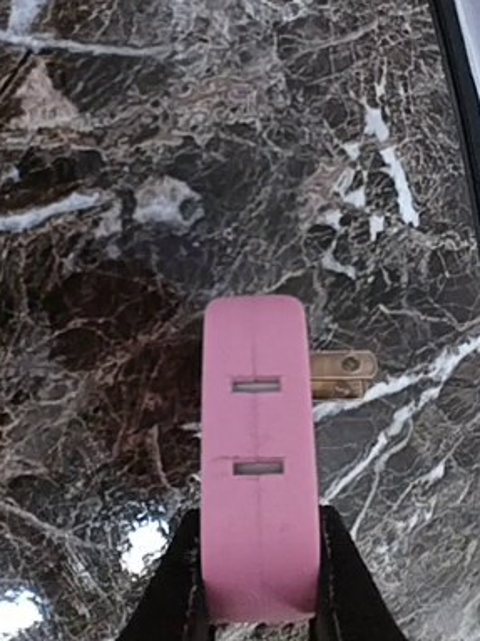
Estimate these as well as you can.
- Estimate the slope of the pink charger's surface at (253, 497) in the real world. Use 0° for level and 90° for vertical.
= 45°.
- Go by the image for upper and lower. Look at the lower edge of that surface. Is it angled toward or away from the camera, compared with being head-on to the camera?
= Toward.
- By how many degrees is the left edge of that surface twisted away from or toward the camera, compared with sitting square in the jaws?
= Toward by 2°.
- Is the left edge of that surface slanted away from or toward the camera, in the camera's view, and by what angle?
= Toward by 1°.
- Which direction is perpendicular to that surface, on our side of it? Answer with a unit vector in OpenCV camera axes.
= [0.00, -0.44, -0.90]
